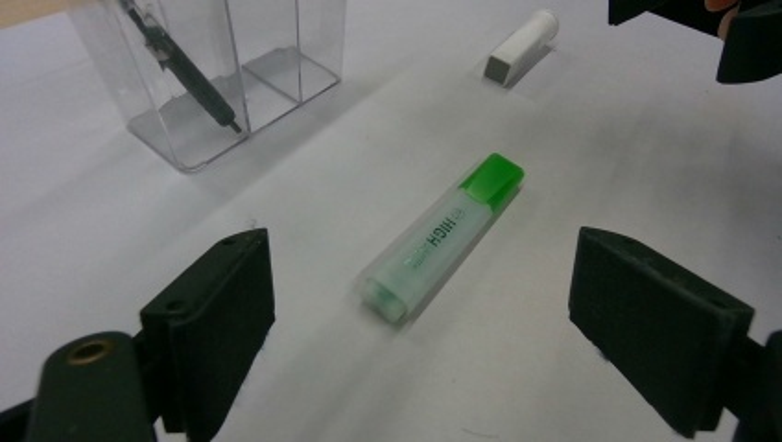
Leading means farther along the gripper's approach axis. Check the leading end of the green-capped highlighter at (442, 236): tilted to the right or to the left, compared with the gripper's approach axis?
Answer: right
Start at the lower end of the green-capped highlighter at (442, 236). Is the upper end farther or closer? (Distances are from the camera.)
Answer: farther
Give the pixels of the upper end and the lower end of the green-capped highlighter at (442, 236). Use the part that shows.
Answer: (512, 160) and (374, 310)
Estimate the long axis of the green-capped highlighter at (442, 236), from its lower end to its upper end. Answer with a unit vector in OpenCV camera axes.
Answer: [0.62, -0.58, 0.52]
